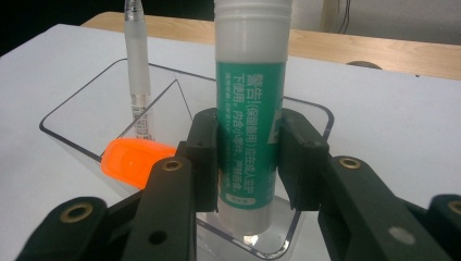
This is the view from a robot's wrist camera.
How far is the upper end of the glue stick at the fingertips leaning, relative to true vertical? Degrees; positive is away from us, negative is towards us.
32

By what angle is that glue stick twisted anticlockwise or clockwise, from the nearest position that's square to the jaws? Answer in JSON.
{"direction": "clockwise", "degrees": 1}

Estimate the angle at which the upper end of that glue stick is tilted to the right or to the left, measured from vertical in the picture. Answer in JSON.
{"direction": "right", "degrees": 3}

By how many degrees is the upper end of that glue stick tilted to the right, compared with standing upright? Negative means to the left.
11

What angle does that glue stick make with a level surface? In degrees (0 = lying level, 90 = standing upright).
57 degrees

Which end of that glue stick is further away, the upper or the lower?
the lower end

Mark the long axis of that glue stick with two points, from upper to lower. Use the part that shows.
254,0 and 242,234

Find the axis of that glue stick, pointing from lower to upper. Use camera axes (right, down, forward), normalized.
(0.03, -0.95, -0.30)

